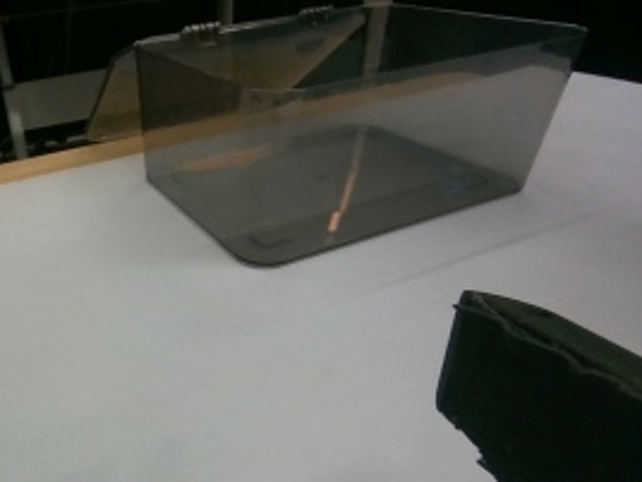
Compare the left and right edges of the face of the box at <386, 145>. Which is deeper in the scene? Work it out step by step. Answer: Normal (right, down, forward): [0.61, 0.47, -0.64]
Result: the right edge
